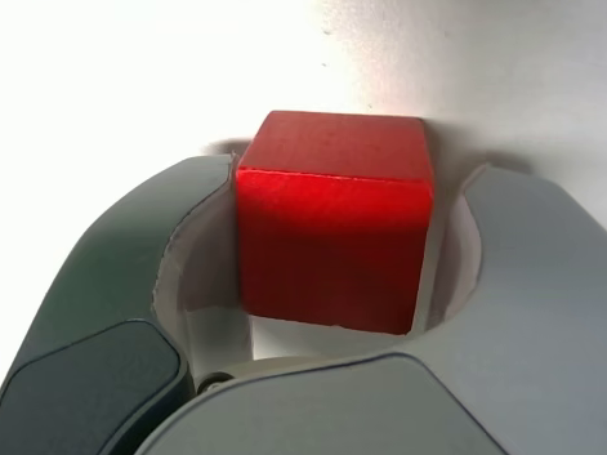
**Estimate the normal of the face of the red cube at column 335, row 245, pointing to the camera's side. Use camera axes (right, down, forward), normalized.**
(-0.12, 0.47, -0.87)

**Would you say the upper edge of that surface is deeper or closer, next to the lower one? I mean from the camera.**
closer

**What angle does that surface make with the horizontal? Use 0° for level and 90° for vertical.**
3 degrees

